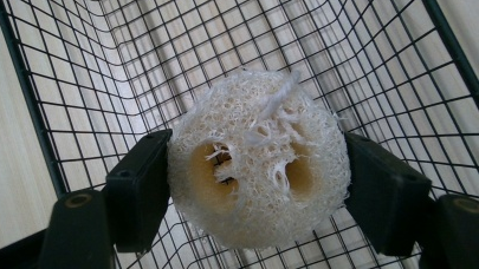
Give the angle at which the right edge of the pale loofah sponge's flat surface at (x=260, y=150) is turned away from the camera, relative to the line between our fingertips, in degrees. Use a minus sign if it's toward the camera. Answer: -6
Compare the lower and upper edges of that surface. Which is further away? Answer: The lower edge.
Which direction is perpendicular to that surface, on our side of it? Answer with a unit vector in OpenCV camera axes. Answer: (-0.05, 0.20, -0.98)
